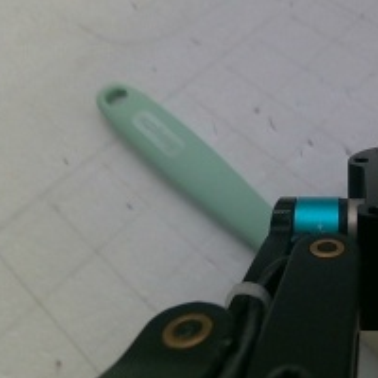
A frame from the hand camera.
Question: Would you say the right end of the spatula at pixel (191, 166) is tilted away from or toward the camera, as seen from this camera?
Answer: Toward the camera.

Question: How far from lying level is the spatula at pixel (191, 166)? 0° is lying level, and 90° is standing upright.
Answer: 1 deg.

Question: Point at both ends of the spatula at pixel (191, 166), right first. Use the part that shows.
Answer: (269, 235) and (103, 88)

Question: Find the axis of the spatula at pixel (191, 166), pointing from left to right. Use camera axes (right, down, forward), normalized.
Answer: (0.59, 0.58, -0.56)

